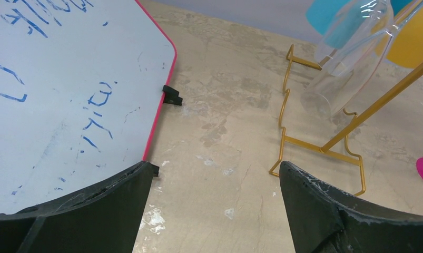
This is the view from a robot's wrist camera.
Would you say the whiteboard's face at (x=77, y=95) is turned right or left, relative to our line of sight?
right
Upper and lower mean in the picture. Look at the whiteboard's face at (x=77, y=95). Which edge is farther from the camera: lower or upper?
upper
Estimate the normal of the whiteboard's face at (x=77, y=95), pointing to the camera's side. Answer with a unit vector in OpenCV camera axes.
[0.84, -0.19, -0.51]
